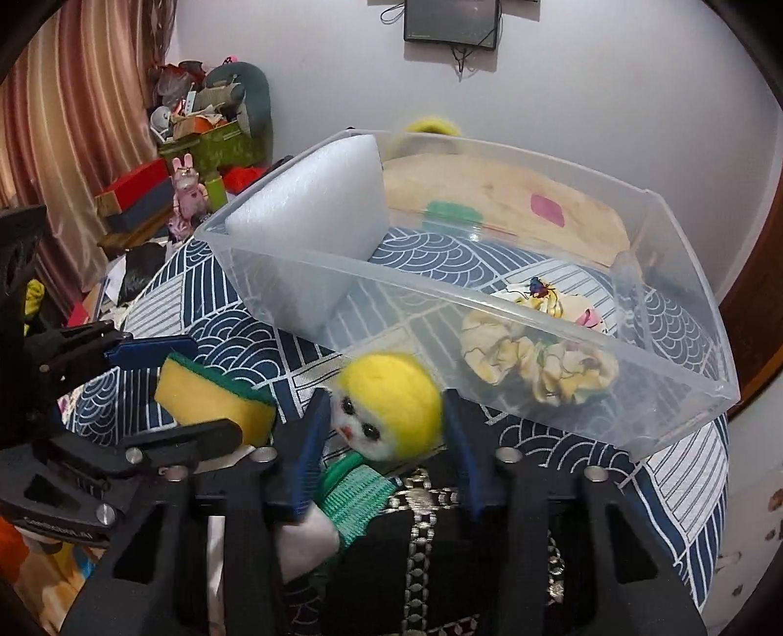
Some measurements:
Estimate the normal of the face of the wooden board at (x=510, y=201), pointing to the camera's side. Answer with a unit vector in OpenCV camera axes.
[-0.39, 0.65, -0.65]
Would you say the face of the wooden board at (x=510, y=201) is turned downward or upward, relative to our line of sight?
down
